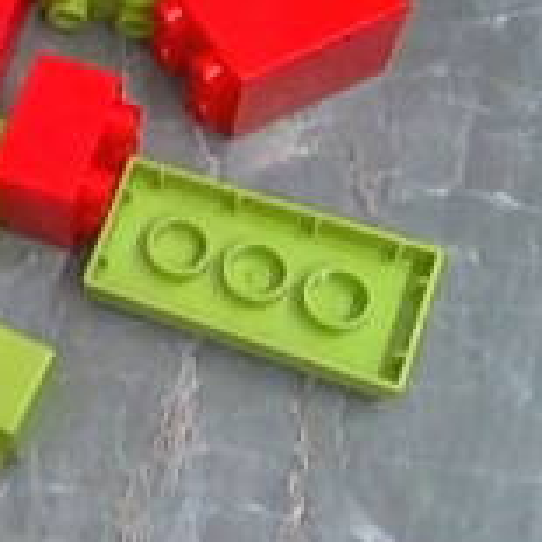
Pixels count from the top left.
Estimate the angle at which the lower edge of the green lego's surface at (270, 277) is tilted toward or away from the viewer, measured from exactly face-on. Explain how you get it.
Normal (right, down, forward): (0.11, -0.31, -0.95)
Result: 18 degrees toward

